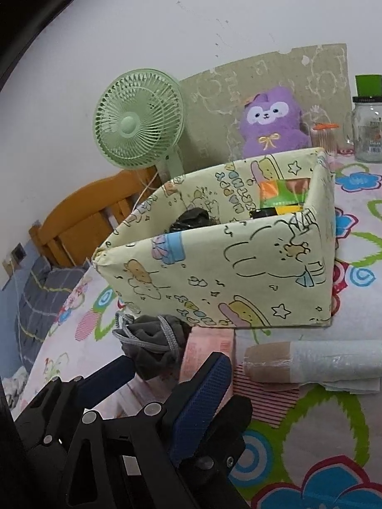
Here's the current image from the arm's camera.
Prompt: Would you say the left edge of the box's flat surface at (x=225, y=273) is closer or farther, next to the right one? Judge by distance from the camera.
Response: Farther

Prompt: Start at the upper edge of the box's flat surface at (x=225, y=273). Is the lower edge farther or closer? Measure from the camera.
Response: Farther

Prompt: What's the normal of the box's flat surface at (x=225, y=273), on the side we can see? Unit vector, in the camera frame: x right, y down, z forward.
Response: x=-0.38, y=0.62, z=-0.69

